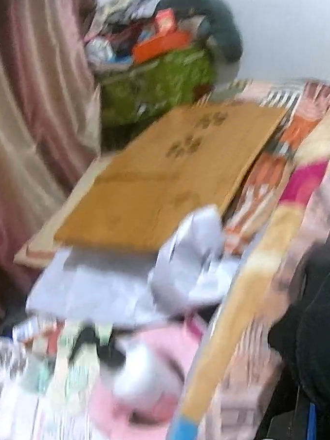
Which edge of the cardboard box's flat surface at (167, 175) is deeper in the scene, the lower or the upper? upper
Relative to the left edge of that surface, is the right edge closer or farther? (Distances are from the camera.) closer
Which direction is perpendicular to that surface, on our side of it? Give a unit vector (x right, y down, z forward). (-0.31, -0.73, -0.61)
